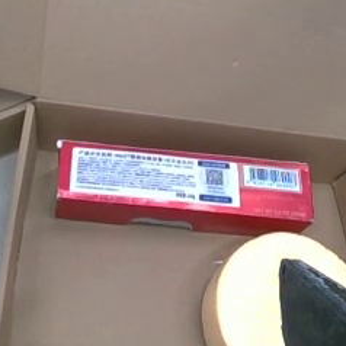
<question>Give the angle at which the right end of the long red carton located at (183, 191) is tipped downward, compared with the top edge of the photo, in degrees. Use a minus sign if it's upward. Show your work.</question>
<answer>Ends: right (314, 205); left (55, 177)
Result: 6</answer>
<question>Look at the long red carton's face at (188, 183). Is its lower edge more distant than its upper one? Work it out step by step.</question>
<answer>Normal (right, down, forward): (0.21, -0.44, -0.88)
Result: no</answer>
